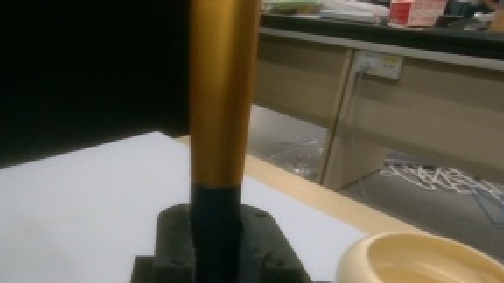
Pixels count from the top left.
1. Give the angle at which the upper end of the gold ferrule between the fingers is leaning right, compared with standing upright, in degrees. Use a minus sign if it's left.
-1
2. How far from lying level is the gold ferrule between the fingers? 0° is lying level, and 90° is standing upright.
84 degrees
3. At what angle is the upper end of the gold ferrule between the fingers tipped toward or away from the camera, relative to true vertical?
6 degrees away
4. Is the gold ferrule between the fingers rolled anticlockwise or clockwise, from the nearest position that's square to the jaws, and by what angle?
1 degree clockwise
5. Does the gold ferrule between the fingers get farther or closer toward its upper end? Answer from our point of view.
closer
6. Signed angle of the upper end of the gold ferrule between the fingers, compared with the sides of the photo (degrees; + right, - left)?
4
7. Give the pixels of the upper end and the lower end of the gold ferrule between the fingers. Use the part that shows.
x=230, y=0 and x=215, y=186
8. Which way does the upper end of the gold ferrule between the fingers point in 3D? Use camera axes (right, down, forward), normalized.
x=0.10, y=-0.96, z=-0.27
